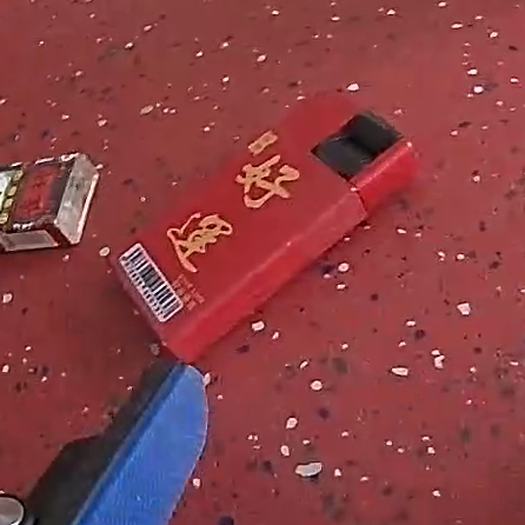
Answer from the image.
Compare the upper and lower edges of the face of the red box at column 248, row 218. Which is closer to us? Lower.
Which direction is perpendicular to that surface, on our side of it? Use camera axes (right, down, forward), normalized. (-0.36, -0.54, -0.77)
